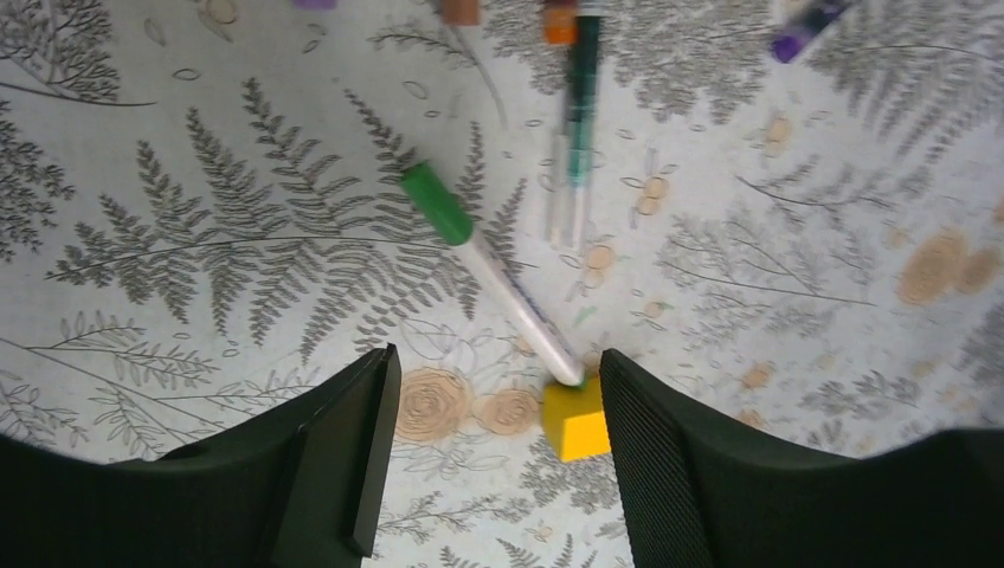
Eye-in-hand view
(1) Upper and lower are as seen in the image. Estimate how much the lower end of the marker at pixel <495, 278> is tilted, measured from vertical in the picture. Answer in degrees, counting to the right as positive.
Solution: 39
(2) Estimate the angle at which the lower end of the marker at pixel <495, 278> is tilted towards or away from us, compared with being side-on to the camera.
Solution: 30° away
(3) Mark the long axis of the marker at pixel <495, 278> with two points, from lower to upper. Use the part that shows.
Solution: <582, 385> and <408, 169>
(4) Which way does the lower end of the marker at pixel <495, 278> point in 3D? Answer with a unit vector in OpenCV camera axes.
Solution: (0.55, 0.68, 0.49)
